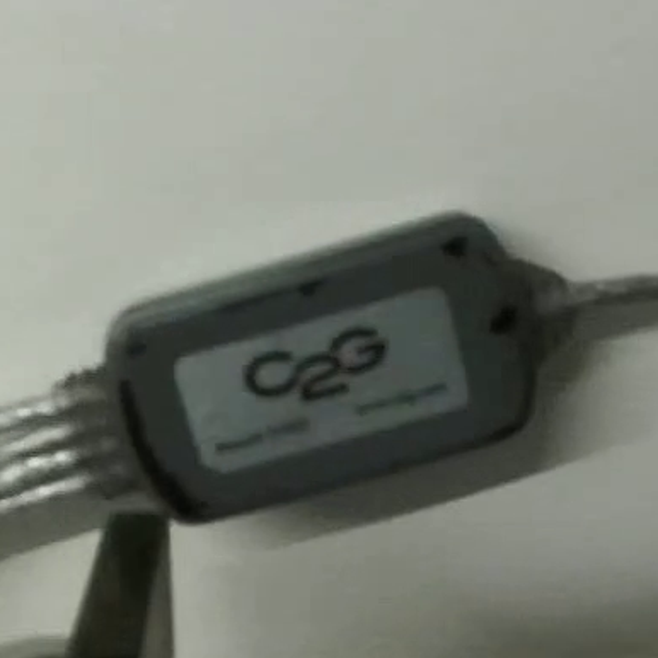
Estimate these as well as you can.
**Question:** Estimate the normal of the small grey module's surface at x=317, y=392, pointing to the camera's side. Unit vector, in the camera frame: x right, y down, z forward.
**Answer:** [0.06, 0.27, -0.96]

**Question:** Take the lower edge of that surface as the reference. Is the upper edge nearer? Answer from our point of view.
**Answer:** Yes

